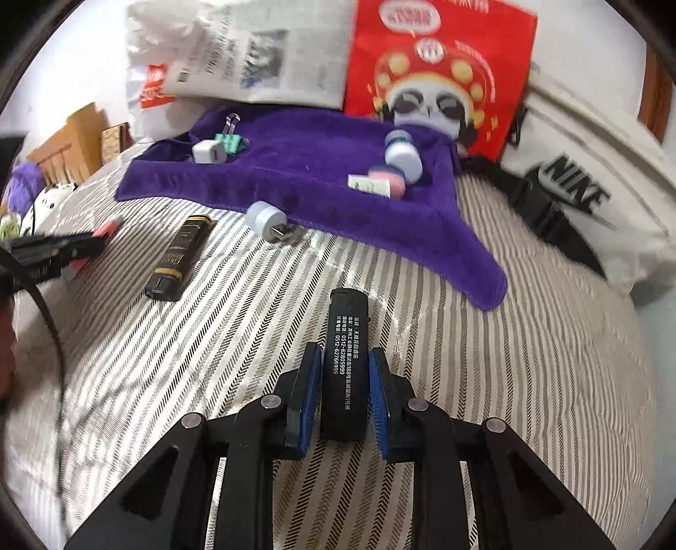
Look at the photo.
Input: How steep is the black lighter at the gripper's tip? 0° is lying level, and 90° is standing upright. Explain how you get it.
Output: Ends: upper (348, 288); lower (341, 442)
Axis, lower to upper (right, down, forward): [0.06, -0.74, 0.67]
Up: [0.07, -0.67, -0.74]
Result: 0°
